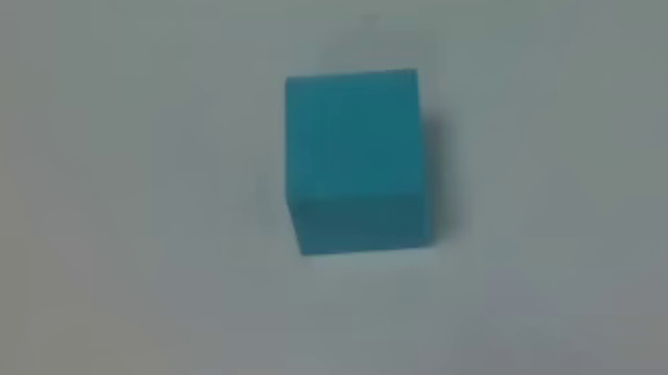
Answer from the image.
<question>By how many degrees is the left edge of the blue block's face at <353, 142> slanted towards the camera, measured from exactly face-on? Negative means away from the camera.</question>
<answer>-3</answer>
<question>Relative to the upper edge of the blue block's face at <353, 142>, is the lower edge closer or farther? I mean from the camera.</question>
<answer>Closer.</answer>
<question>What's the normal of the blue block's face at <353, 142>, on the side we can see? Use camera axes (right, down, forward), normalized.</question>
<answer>x=-0.07, y=-0.40, z=-0.91</answer>
